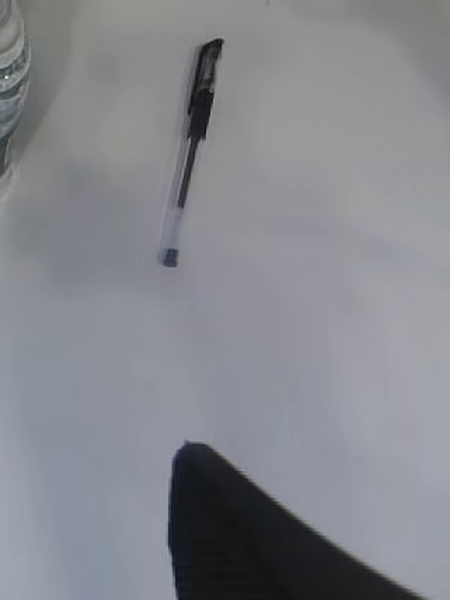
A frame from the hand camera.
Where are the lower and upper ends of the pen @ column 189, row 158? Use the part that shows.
column 165, row 266 and column 215, row 39
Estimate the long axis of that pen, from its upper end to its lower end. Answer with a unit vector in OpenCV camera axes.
(-0.17, 0.95, -0.26)
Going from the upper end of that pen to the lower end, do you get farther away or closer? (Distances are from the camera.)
Closer
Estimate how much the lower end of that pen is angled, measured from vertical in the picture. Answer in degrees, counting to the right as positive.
-12
